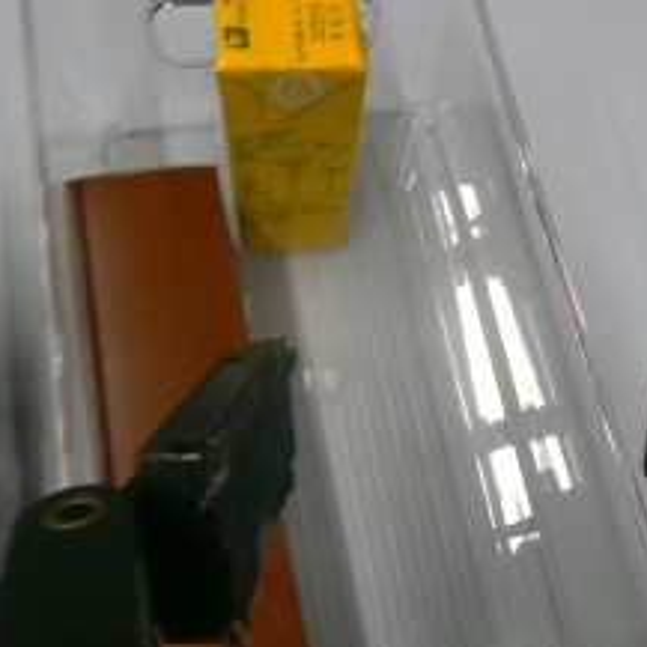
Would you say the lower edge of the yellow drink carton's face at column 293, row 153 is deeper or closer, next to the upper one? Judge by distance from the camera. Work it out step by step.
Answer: Normal (right, down, forward): x=0.11, y=0.93, z=-0.35
Result: deeper
